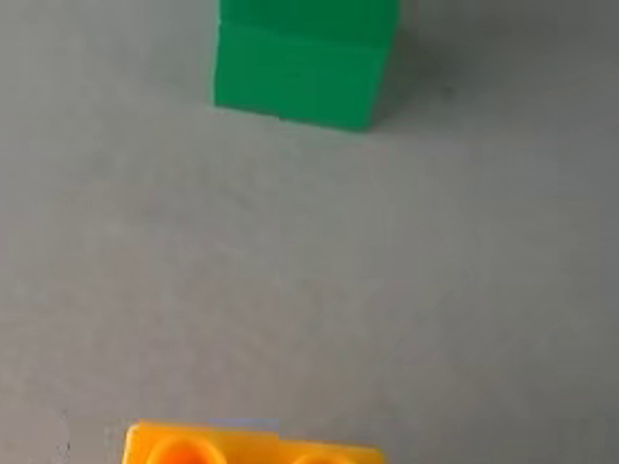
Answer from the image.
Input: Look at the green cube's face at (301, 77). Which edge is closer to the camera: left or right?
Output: right
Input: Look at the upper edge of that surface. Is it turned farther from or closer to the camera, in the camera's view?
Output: closer
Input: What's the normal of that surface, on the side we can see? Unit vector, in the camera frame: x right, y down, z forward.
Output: [-0.13, 0.67, -0.73]
